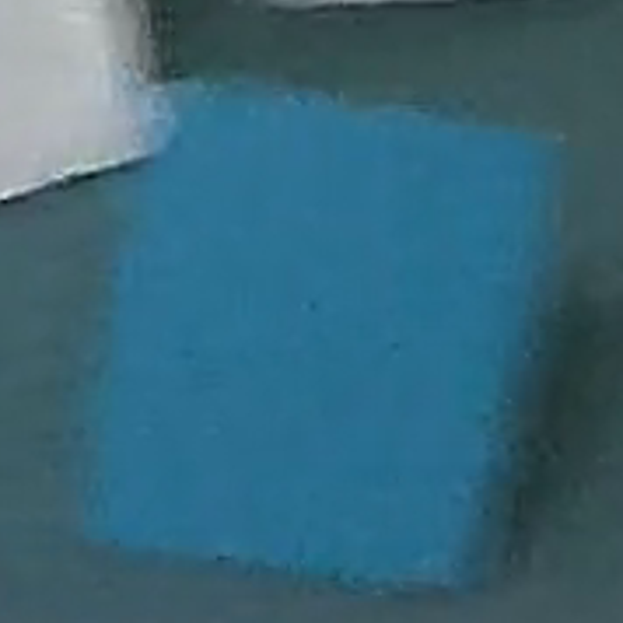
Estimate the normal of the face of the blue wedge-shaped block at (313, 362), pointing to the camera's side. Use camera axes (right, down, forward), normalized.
[-0.03, 0.38, -0.92]

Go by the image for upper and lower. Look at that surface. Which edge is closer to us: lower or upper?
upper

